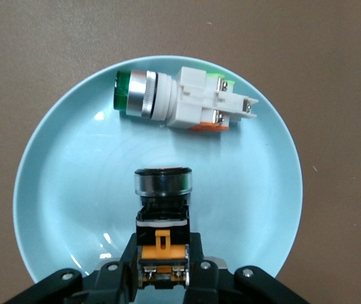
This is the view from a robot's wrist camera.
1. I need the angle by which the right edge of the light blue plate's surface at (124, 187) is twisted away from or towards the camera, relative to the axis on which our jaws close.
Away by 13°
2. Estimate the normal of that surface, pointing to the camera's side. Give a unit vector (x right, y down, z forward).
x=0.21, y=0.04, z=-0.98
